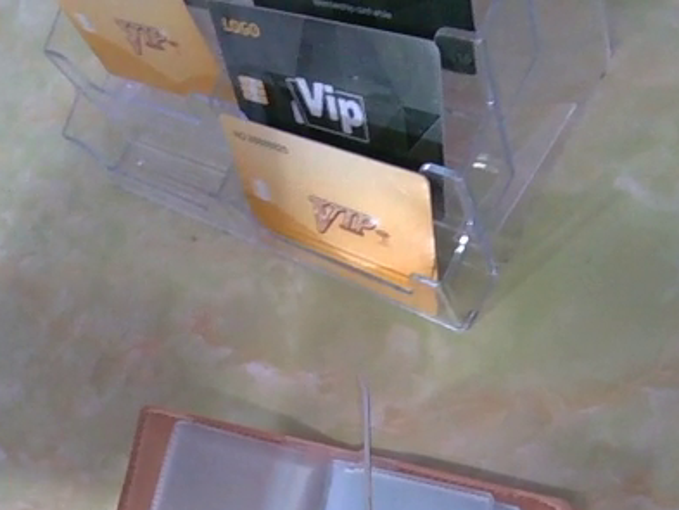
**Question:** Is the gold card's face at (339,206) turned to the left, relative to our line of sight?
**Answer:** yes

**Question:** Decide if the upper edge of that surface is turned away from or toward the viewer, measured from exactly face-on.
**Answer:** toward

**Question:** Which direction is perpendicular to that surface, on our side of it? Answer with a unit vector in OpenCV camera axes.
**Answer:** (-0.62, 0.58, -0.52)

